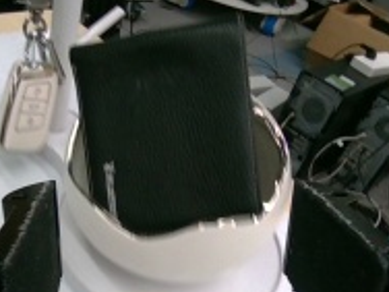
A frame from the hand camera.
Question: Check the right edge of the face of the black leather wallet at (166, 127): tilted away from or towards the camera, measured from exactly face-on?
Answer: Towards the camera.

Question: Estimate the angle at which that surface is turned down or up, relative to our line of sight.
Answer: Up by 5 degrees.

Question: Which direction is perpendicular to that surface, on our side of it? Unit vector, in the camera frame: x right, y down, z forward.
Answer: (-0.17, -0.04, -0.98)

